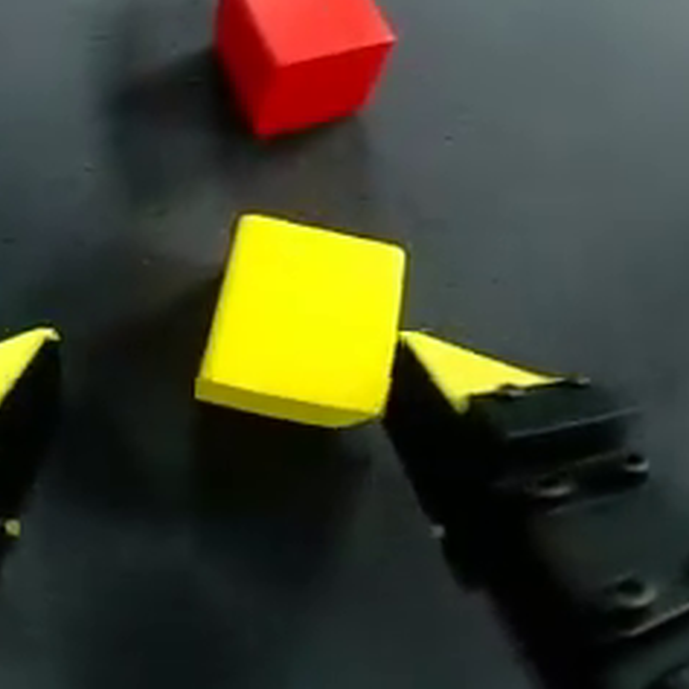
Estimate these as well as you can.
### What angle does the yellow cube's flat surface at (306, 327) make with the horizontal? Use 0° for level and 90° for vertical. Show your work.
Normal (right, down, forward): [0.28, -0.18, -0.94]
Up: [0.26, -0.19, -0.95]
Result: 1°

